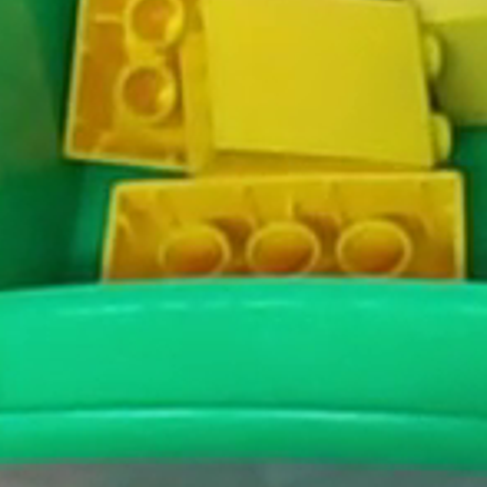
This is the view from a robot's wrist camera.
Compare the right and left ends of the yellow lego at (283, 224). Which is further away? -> the left end
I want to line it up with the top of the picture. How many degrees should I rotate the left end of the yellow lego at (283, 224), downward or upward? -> turn it 1° upward
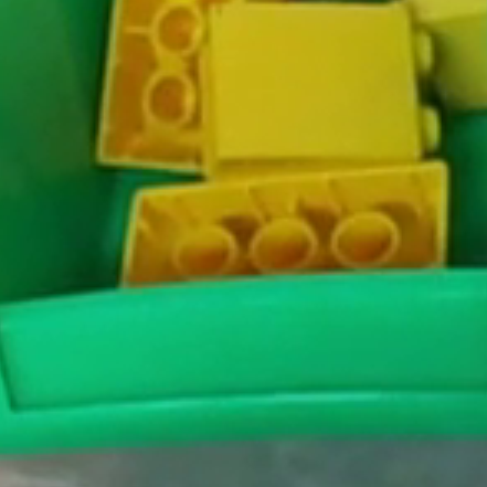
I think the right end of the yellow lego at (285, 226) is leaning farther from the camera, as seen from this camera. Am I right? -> nope
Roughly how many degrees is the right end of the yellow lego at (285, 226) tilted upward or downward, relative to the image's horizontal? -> 5° upward
